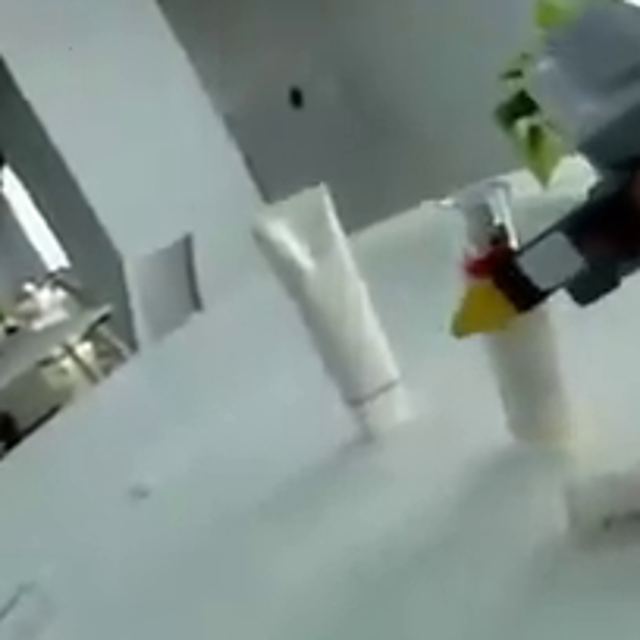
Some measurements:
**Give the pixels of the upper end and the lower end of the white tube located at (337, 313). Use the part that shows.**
(282, 199) and (389, 430)

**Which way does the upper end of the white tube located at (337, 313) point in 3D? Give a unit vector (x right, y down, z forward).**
[-0.40, -0.89, -0.23]

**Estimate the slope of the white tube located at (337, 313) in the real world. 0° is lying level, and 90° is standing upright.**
88°

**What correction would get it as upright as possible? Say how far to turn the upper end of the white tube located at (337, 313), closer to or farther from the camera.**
turn it 1° closer to the camera

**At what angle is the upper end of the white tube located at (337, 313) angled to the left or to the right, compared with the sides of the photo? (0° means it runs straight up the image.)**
25° left

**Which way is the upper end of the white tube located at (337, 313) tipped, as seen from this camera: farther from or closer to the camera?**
closer

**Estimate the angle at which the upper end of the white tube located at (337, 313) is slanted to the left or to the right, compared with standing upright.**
1° left

